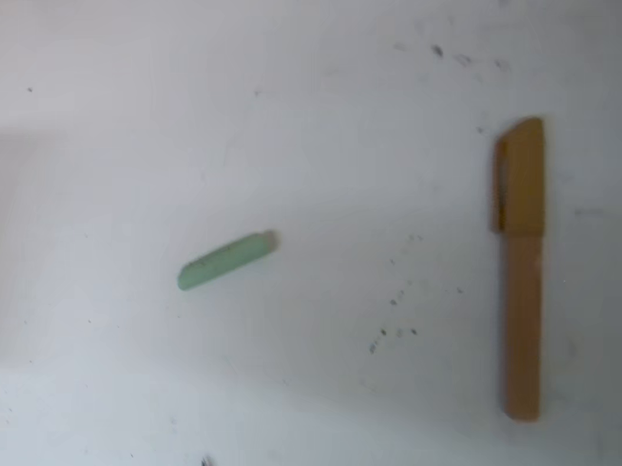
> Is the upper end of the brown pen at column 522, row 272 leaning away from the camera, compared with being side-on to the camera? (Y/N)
Y
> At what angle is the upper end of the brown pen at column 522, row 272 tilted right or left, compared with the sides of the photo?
0 degrees
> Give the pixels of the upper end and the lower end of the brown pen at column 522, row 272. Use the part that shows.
column 521, row 120 and column 523, row 421
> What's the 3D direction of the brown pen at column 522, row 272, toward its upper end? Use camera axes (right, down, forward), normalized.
x=0.04, y=-0.92, z=0.38
